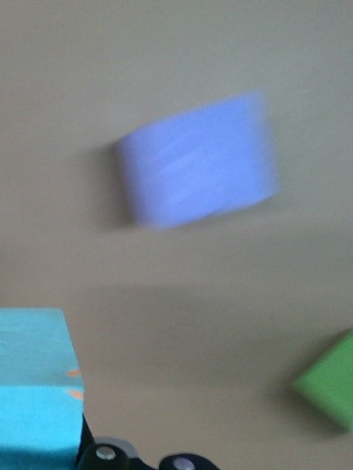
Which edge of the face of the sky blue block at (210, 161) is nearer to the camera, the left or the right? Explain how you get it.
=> Normal (right, down, forward): (0.25, 0.08, -0.96)
Result: left
